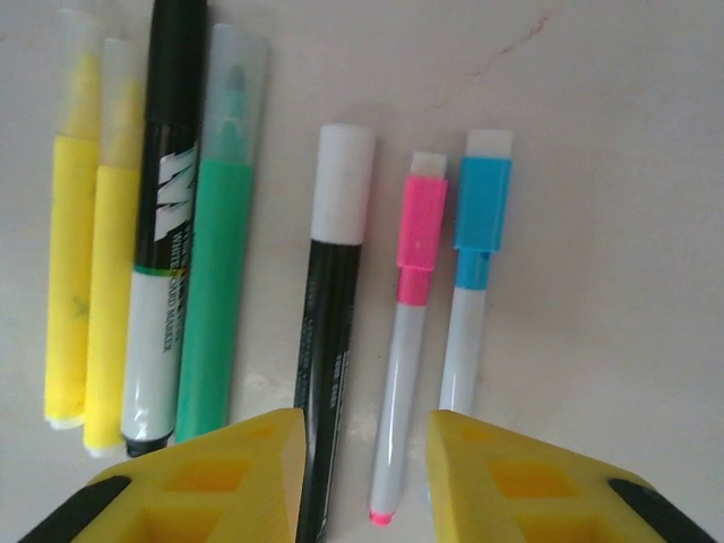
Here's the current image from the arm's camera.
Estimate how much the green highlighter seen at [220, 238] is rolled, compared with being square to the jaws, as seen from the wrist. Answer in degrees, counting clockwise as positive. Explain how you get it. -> Ends: upper [243, 28]; lower [199, 441]
Axis, lower to upper (right, down, forward): x=0.16, y=-0.97, z=-0.17
Fingers: x=0.01, y=-0.45, z=0.89
Result: 9
